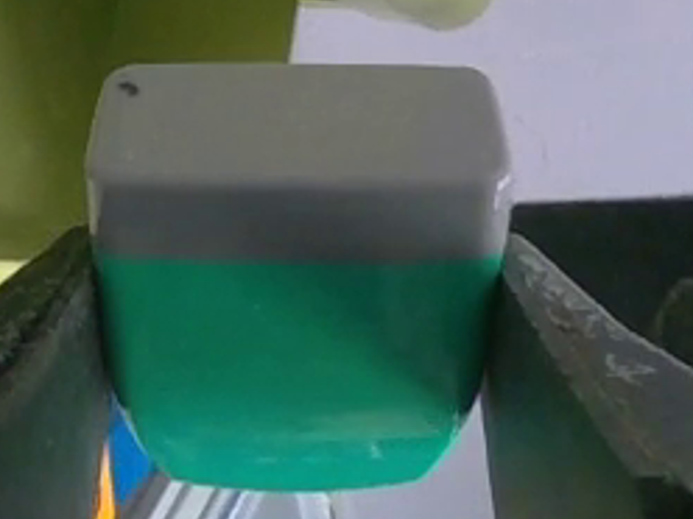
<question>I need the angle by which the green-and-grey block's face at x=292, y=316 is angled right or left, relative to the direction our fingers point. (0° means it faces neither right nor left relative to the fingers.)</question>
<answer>Left by 1°</answer>
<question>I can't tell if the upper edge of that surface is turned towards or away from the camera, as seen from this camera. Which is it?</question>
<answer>Towards the camera</answer>
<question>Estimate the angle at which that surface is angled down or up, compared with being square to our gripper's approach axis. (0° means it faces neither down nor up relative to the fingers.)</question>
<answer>Up by 17°</answer>
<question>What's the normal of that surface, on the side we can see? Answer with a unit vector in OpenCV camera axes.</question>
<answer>x=0.01, y=0.65, z=-0.76</answer>
